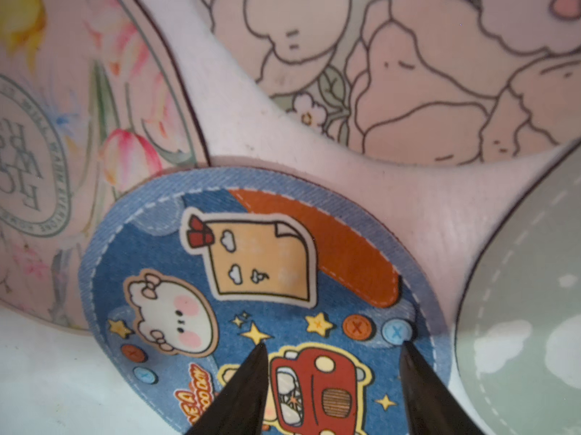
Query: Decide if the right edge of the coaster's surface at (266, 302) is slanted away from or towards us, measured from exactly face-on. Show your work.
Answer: Normal (right, down, forward): [-0.30, 0.36, -0.88]
Result: Towards.
